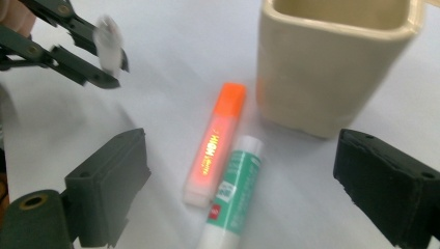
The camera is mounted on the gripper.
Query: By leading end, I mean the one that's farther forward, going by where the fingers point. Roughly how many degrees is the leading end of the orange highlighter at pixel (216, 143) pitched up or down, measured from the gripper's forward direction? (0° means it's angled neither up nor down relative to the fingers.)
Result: 41° up
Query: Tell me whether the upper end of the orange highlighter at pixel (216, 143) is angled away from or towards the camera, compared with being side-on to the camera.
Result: away
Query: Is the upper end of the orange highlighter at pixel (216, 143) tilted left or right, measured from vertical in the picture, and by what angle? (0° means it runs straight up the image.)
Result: 19° right
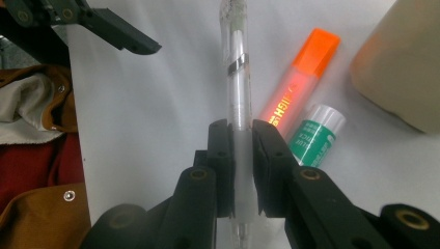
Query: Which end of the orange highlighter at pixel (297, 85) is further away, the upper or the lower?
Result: upper
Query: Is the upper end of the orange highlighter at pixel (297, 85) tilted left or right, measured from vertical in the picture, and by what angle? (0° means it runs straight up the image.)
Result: 31° right
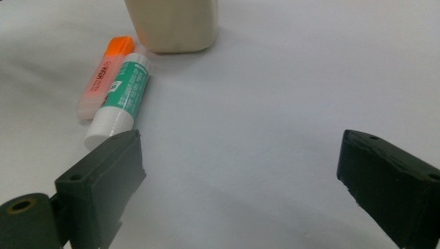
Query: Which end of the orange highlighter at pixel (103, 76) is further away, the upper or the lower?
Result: upper
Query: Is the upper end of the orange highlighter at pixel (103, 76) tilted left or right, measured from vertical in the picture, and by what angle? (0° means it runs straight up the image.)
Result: 27° right
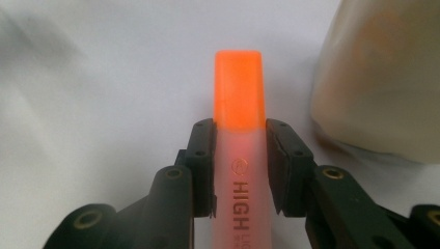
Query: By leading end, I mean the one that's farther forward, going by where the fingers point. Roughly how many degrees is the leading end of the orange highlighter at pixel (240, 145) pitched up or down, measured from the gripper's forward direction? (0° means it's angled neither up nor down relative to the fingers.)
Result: 57° up
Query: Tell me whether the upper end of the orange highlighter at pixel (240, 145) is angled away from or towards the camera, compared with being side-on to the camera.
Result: away
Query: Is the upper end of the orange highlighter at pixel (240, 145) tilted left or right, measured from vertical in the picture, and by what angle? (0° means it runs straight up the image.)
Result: 3° left
